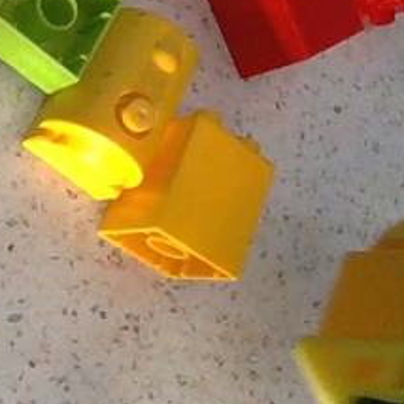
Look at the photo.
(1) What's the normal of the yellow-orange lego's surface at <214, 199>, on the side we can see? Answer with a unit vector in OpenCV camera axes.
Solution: x=0.63, y=-0.07, z=-0.78
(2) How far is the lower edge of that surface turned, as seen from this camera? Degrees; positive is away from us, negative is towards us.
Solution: -6
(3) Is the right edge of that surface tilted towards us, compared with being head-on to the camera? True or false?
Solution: False
